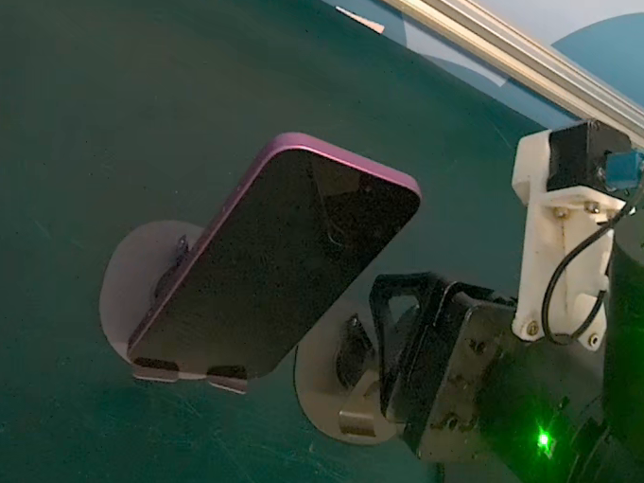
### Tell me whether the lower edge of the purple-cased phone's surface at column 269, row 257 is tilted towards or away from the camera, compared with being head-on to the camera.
away

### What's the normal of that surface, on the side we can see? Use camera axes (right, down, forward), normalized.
(0.08, 0.76, -0.64)

